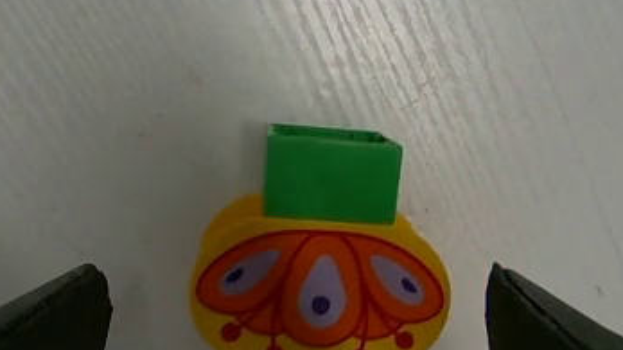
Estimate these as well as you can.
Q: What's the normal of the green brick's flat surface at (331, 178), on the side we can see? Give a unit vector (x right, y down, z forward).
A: [0.06, 0.16, -0.99]
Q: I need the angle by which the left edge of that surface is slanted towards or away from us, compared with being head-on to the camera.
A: Towards by 5 degrees.
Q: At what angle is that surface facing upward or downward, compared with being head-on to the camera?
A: Down by 9 degrees.
